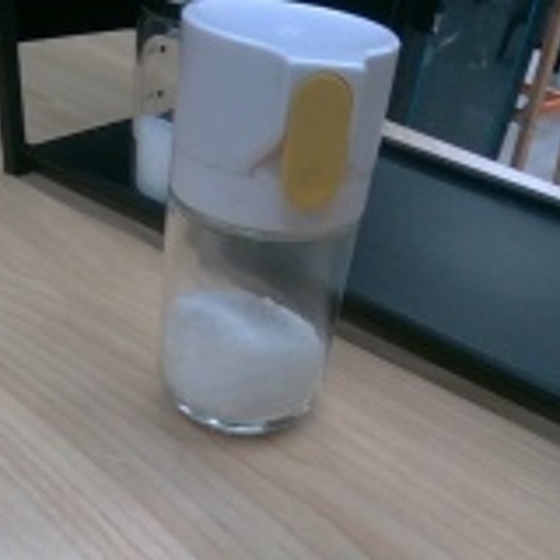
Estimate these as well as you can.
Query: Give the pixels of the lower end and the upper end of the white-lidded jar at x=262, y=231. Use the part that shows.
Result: x=228, y=432 and x=301, y=4
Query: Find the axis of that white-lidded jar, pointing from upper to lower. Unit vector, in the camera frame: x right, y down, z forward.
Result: x=-0.16, y=0.81, z=0.57
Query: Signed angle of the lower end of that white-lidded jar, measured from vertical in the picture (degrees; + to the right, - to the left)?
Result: -10
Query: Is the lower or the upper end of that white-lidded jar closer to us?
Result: Upper
